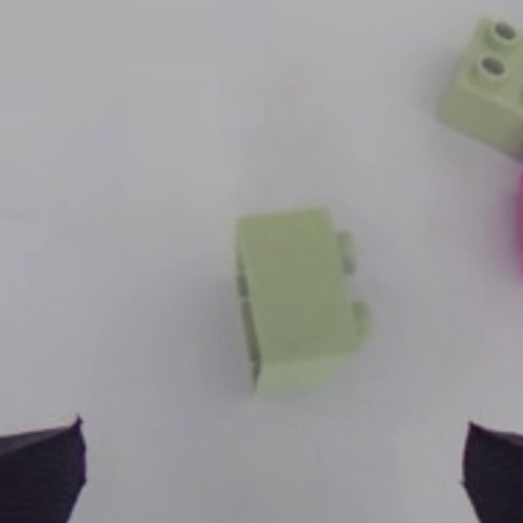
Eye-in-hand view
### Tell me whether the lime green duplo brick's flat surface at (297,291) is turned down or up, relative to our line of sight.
up

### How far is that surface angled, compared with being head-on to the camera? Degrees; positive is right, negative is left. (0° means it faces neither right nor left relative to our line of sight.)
5

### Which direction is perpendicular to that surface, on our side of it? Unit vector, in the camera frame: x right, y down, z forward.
x=0.03, y=-0.38, z=-0.93

